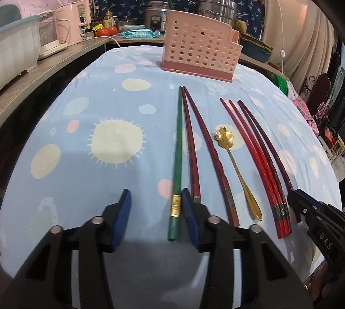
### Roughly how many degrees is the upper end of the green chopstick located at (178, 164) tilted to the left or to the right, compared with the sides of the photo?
3 degrees to the right.

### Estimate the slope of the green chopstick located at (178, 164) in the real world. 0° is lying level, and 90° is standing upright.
1 degree.

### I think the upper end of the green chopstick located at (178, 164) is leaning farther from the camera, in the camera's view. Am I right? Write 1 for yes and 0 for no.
1

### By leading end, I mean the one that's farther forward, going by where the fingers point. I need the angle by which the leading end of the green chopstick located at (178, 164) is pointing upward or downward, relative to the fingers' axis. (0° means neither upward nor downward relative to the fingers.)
37 degrees upward.

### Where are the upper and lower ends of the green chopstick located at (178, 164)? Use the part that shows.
(179, 86) and (172, 241)

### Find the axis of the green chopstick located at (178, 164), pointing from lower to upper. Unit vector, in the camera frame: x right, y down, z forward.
[0.06, -0.79, 0.61]

